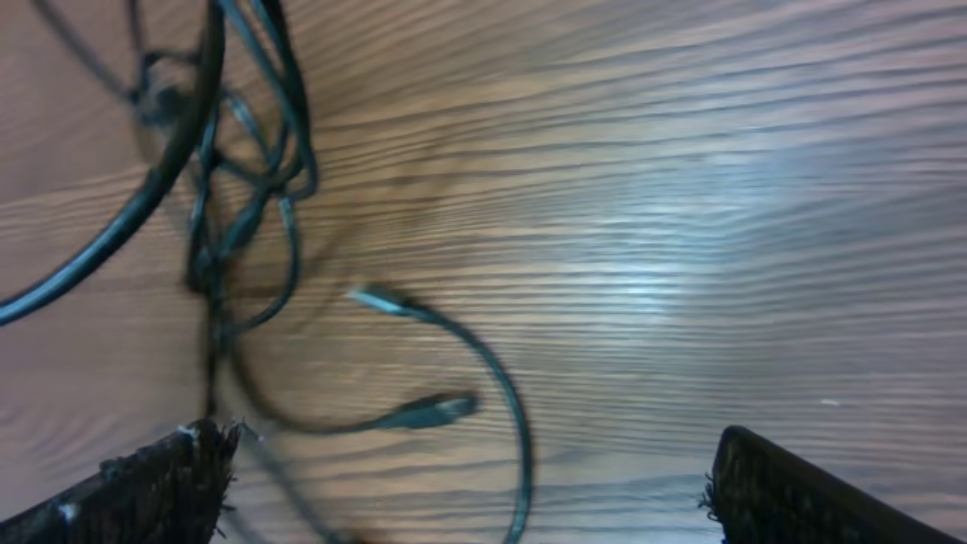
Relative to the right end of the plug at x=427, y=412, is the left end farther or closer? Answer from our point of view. Farther
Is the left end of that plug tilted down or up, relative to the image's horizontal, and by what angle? 12 deg down
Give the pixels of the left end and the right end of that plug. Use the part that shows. x=376, y=423 and x=477, y=402
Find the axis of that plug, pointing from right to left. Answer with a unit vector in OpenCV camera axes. [-0.89, 0.29, 0.35]
